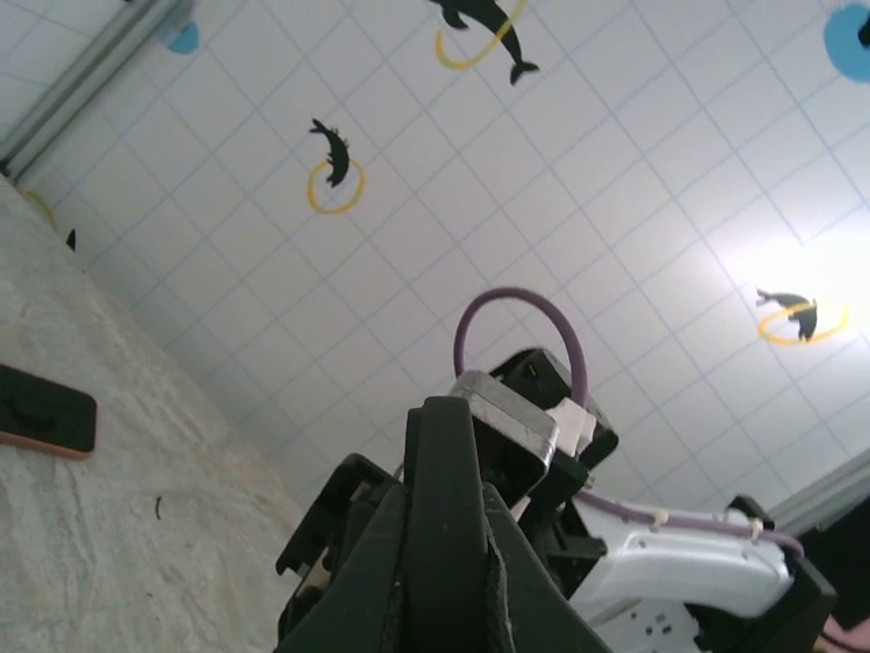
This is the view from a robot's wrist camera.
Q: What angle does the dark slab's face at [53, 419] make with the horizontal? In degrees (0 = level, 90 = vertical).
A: 1°
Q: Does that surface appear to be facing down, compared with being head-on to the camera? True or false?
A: false
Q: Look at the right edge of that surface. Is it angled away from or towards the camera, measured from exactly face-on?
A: away
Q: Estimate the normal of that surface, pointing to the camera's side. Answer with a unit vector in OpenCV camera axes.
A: [0.78, -0.60, -0.19]
